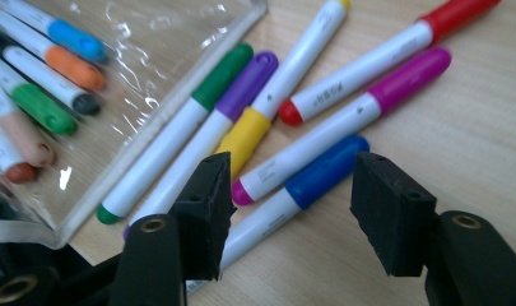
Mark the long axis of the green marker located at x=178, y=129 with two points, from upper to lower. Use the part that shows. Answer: x=247, y=45 and x=102, y=222
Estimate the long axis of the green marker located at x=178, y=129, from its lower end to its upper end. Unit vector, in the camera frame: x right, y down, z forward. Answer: (0.63, -0.78, 0.00)
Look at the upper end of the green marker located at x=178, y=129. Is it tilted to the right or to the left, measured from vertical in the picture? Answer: Right
